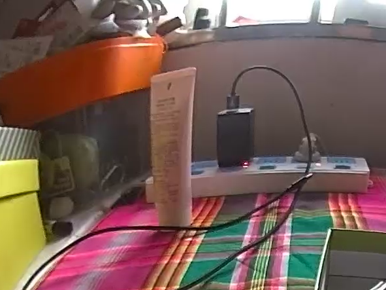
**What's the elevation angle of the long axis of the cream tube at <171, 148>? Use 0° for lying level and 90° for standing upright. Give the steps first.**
Ends: lower <173, 227>; upper <176, 69>
Axis, upper to lower (right, down, forward): x=0.05, y=1.00, z=0.08
Up: x=-0.10, y=-0.98, z=-0.17
Result: 84°.

